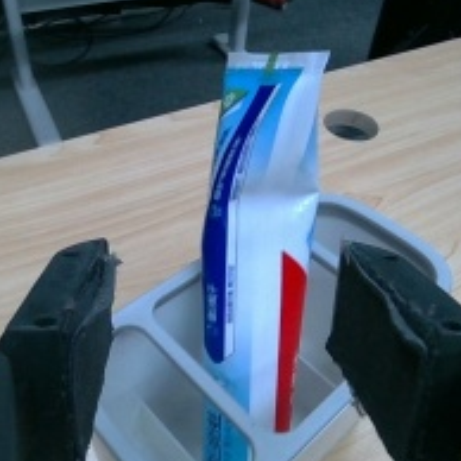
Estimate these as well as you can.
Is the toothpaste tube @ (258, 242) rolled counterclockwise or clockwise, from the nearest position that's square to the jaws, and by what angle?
CW by 1°
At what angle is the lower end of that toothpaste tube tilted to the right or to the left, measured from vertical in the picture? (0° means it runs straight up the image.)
left by 4°
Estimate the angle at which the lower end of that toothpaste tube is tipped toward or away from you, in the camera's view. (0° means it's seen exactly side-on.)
away by 19°
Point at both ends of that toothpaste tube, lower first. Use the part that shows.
(246, 428) and (270, 53)
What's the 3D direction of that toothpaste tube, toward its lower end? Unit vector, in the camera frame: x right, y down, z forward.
[-0.04, 0.96, 0.27]
